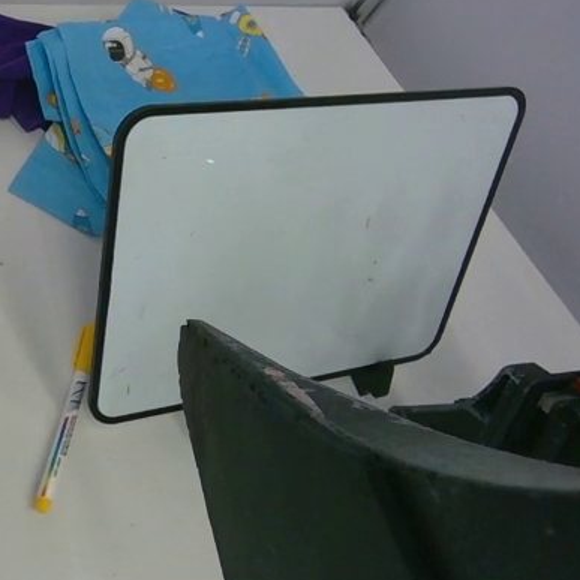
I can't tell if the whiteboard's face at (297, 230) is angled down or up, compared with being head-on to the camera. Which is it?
Down
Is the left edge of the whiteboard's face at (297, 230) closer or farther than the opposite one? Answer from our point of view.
Closer
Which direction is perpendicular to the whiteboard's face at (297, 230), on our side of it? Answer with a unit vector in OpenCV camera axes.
x=0.62, y=0.45, z=-0.64
